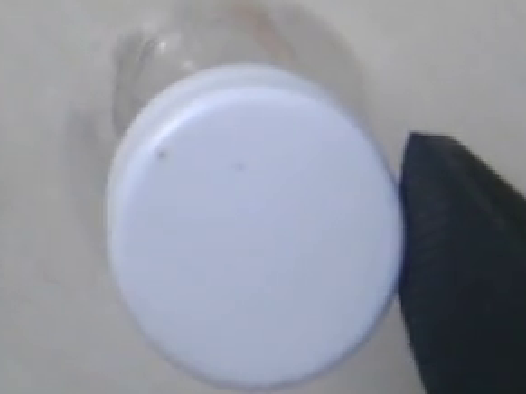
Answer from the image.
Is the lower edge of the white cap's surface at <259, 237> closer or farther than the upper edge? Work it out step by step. Normal (right, down, forward): [0.09, 0.22, -0.97]
Result: Farther.
